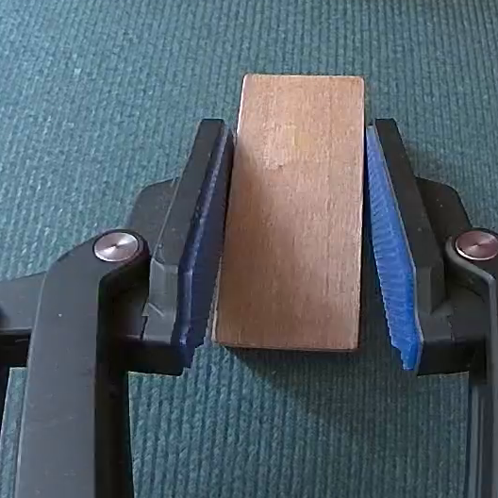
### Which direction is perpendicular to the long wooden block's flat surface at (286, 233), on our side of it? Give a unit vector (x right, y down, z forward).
(-0.07, -0.16, -0.98)

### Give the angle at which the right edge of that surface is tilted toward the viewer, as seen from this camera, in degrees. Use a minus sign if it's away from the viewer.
1

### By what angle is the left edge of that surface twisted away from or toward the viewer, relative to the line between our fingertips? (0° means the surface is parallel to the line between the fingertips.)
0 degrees

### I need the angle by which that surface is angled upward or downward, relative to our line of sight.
11 degrees upward

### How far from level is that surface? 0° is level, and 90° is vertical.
6 degrees

